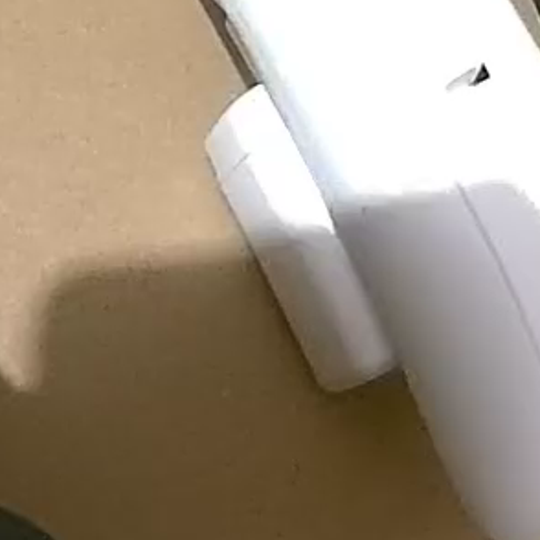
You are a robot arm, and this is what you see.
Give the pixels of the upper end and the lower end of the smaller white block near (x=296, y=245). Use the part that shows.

(x=225, y=104) and (x=361, y=387)

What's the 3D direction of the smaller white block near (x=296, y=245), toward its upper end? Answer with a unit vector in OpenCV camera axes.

[-0.46, -0.89, 0.08]

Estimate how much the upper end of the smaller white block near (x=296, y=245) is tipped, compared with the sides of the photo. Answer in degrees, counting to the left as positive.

26

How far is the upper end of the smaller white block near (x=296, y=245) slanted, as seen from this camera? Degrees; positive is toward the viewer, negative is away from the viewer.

-5

